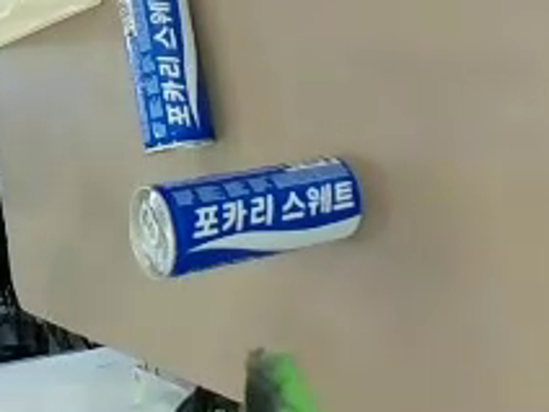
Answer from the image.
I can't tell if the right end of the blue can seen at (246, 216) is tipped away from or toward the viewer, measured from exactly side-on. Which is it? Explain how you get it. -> Ends: right (361, 194); left (130, 236)
Axis, left to right (right, down, forward): [0.88, -0.15, 0.45]
Result: Away from the viewer
